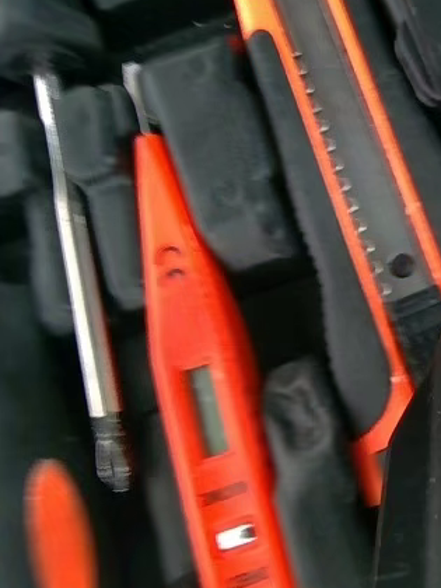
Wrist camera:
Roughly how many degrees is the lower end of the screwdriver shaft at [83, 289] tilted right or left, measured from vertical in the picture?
11° right

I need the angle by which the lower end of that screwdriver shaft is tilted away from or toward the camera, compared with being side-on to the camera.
16° toward

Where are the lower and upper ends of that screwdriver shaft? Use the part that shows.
[123, 492] and [41, 69]

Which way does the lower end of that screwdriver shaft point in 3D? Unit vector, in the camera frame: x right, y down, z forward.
[0.20, 0.96, -0.21]

